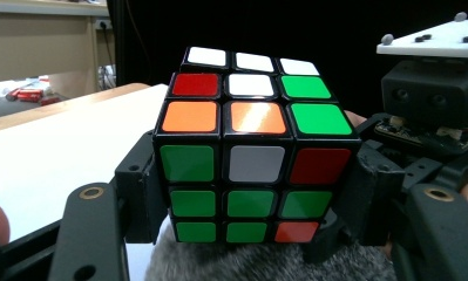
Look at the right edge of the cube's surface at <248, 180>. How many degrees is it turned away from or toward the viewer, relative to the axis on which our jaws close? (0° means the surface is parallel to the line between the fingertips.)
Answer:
2° toward.
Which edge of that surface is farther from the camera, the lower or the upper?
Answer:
Lower.
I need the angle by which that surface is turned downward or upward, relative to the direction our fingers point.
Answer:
17° down.
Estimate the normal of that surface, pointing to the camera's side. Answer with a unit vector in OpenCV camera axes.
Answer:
[0.01, 0.58, -0.81]
